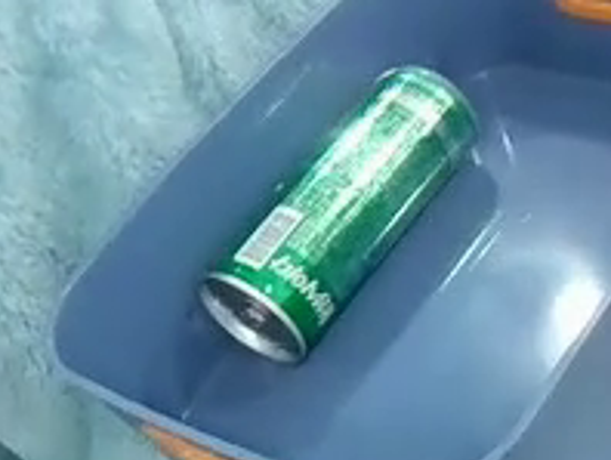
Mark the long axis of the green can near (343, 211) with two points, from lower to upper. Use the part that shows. (241, 343) and (451, 83)
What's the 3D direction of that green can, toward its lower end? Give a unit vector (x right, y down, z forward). x=-0.55, y=0.72, z=-0.42
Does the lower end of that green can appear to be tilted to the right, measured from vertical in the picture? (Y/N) N
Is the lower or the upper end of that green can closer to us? the lower end
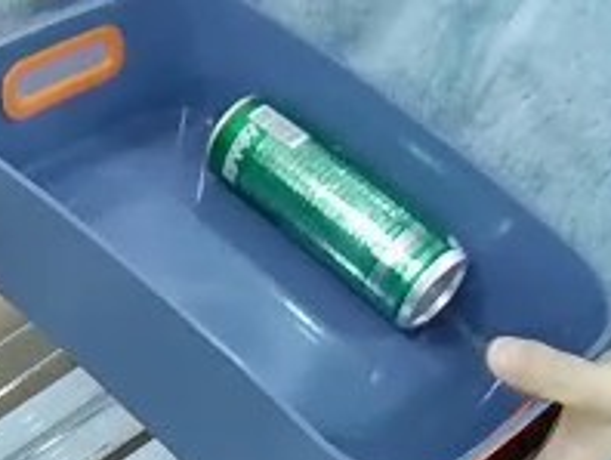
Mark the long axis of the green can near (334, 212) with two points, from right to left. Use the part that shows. (448, 303) and (216, 126)
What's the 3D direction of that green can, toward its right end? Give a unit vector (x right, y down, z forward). x=0.74, y=0.57, z=-0.36
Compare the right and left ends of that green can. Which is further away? the left end
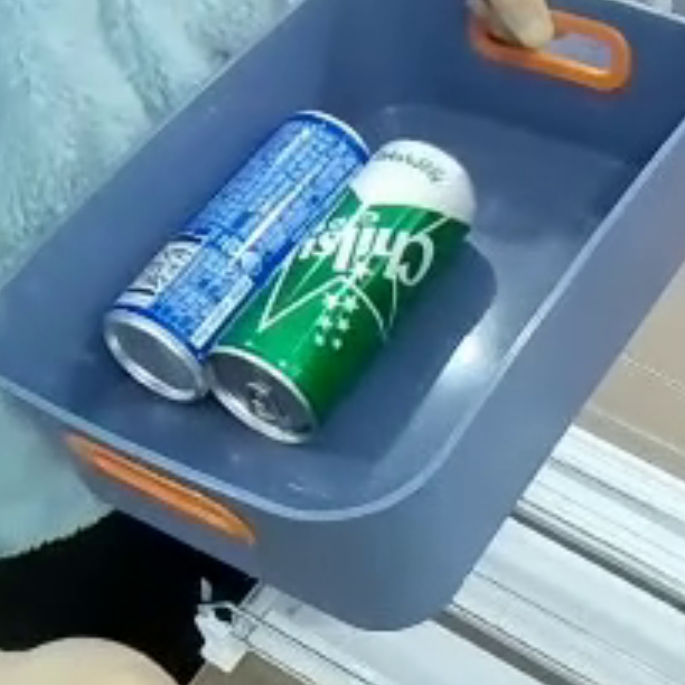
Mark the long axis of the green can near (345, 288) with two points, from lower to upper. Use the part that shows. (240, 419) and (455, 160)
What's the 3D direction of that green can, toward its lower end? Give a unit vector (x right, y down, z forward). x=-0.55, y=0.70, z=-0.46
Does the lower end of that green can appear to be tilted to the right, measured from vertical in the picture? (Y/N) N
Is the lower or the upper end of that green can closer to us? the lower end
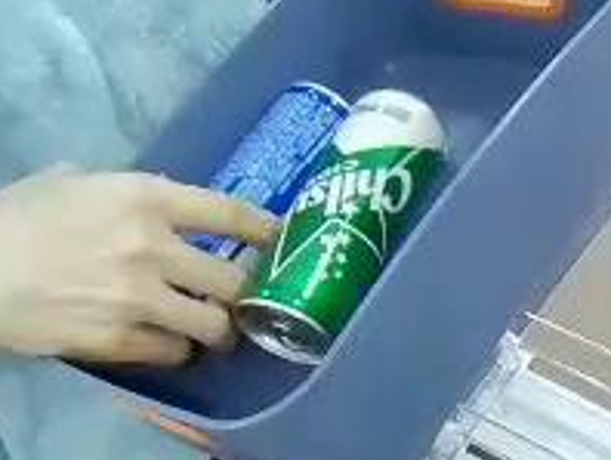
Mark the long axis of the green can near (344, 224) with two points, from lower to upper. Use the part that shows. (272, 351) and (422, 101)
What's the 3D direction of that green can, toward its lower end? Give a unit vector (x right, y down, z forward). x=-0.46, y=0.79, z=-0.40
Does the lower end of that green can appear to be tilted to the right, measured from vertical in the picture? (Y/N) N
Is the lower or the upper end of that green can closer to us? the lower end
